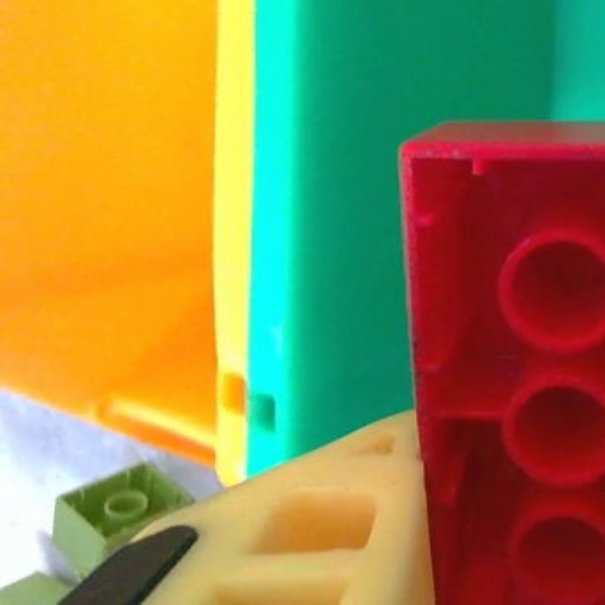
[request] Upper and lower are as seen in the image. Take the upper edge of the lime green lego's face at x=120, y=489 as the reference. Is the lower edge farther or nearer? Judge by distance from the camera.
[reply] nearer
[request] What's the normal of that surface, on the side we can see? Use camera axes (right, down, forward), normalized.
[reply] x=0.17, y=-0.91, z=-0.38
